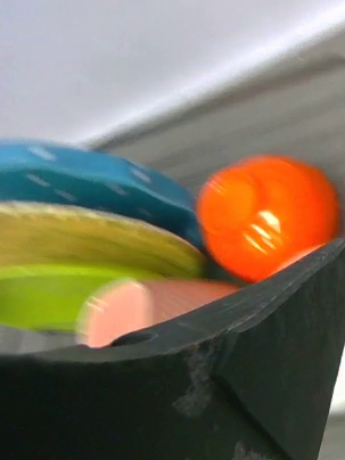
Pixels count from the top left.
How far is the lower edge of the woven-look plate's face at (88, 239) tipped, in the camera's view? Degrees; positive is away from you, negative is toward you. 38
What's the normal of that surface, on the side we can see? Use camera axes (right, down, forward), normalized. [0.09, 0.61, -0.79]
